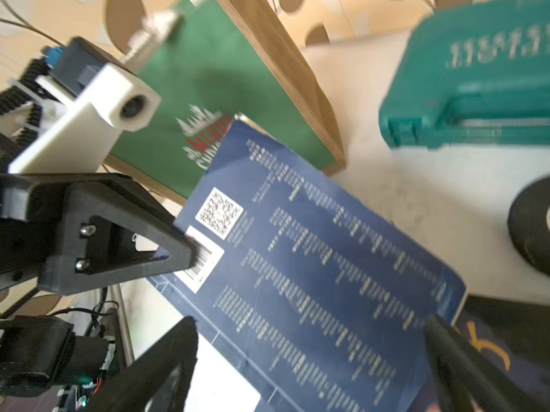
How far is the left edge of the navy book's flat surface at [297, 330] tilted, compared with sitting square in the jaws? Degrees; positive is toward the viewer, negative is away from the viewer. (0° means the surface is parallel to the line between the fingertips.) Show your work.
Normal (right, down, forward): (-0.26, -0.17, -0.95)
Line between the fingertips: (0.99, 0.01, -0.13)
Result: -8

